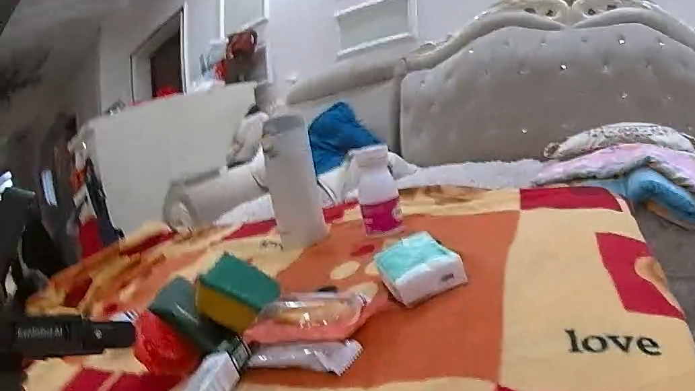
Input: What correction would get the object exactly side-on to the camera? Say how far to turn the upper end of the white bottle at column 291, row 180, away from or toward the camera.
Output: Turn it away from the camera by 6 degrees.
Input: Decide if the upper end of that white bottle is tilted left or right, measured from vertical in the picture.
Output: Left.
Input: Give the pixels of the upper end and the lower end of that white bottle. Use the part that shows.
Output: column 279, row 114 and column 306, row 246
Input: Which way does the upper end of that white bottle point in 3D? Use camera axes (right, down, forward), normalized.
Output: x=-0.22, y=-0.96, z=-0.17
